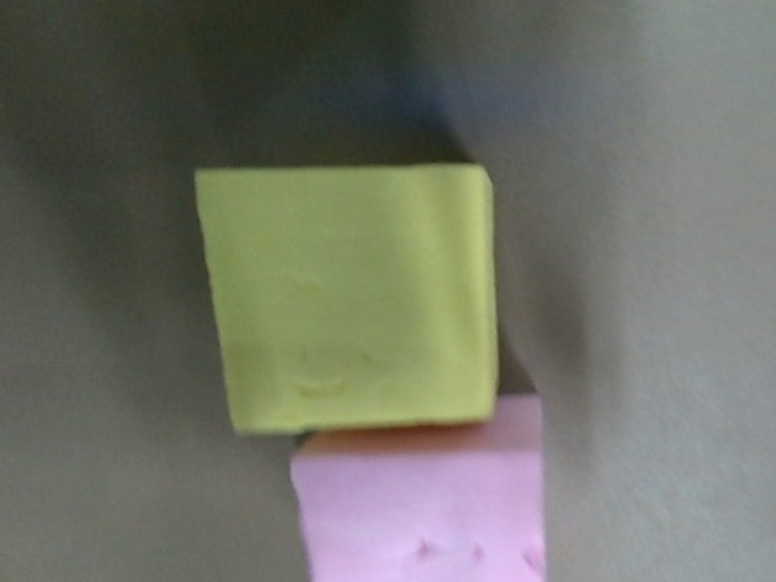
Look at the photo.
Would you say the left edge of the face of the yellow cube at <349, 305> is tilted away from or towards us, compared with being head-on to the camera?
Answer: Away from us.
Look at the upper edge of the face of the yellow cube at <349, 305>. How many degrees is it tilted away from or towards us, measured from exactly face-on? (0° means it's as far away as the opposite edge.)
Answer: 5° towards us.
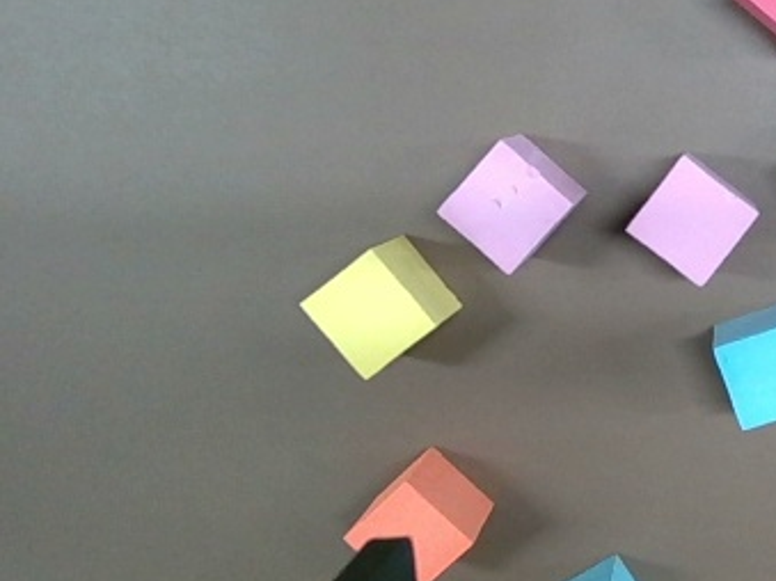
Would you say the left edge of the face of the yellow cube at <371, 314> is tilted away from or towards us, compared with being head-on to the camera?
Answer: Away from us.
